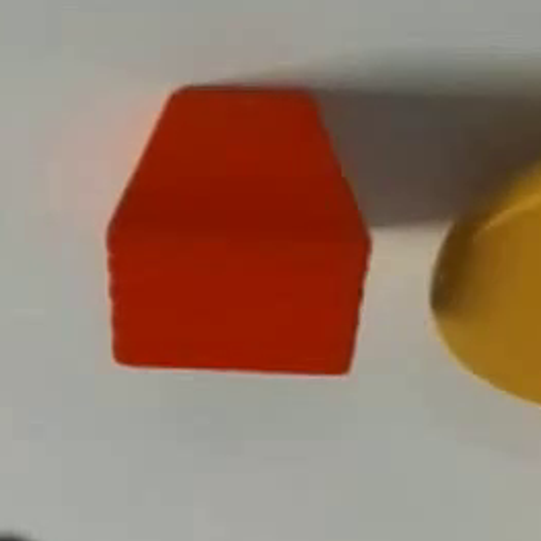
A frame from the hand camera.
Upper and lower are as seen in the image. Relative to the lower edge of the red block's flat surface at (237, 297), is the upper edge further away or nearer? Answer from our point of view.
nearer
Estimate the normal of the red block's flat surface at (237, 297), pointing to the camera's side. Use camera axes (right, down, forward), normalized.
x=0.00, y=0.78, z=-0.62
